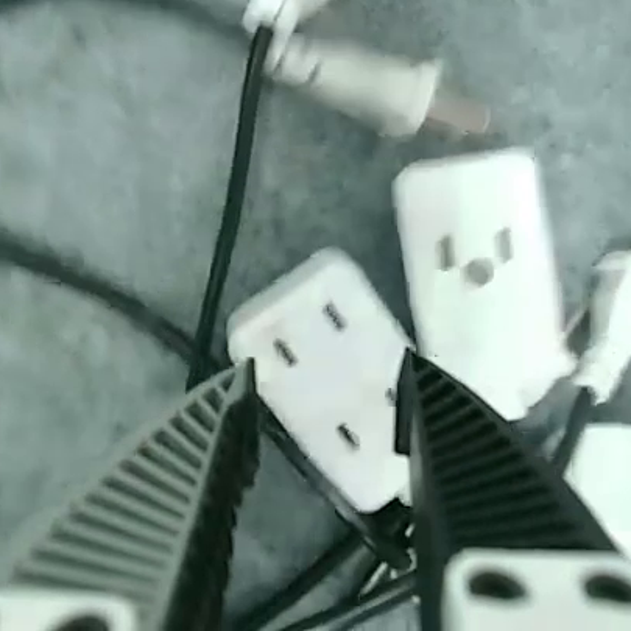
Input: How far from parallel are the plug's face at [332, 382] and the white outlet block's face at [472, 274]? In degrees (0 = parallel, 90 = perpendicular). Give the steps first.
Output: Normal (right, down, forward): (0.18, 0.14, -0.97)
Other normal: (0.23, 0.05, -0.97)
Result: 6°
